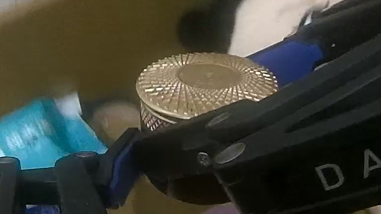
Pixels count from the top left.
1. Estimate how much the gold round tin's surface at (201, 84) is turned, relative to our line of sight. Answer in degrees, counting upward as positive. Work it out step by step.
Normal (right, down, forward): [-0.07, -0.78, -0.63]
Result: 54
